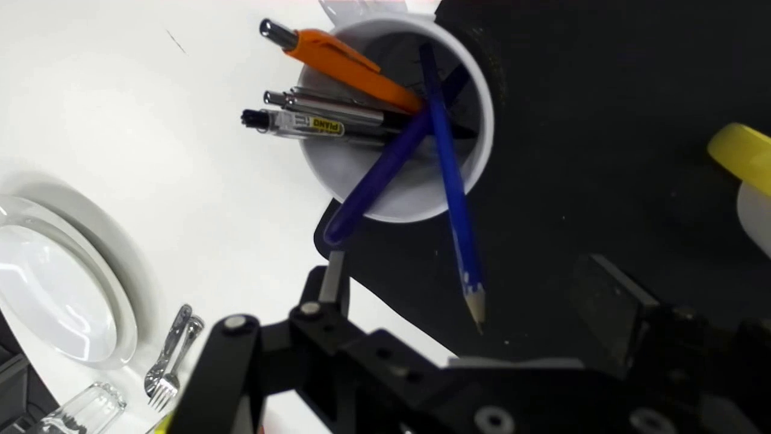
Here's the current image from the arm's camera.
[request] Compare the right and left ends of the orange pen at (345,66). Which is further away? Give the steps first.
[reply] Ends: left (261,22); right (422,106)
Axis, right to left (right, down, forward): x=-0.63, y=-0.10, z=-0.77
Result: Right.
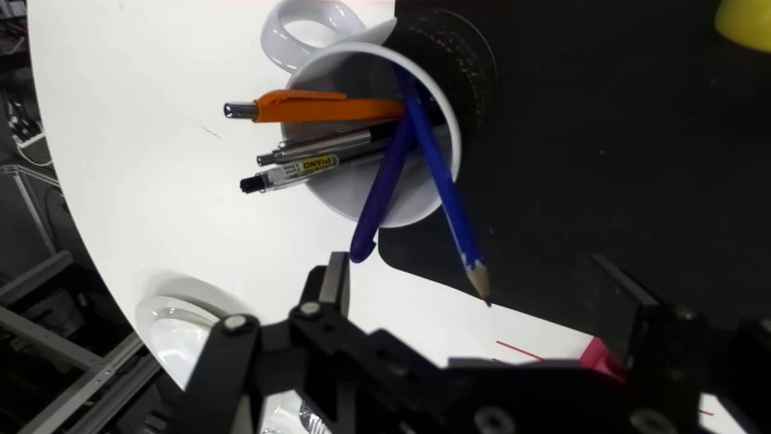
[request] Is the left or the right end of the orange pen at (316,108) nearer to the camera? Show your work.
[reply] Ends: right (403,109); left (224,108)
Axis, left to right (right, down, forward): x=0.79, y=-0.15, z=0.60
Result: Left.
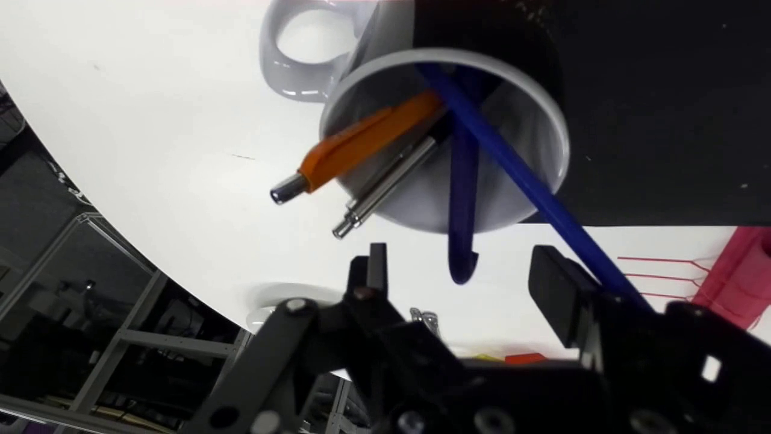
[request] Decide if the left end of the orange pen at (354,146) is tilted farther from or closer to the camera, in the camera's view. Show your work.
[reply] Ends: left (272,198); right (437,94)
Axis, right to left (right, down, forward): x=-0.73, y=0.54, z=-0.42
Result: Closer.
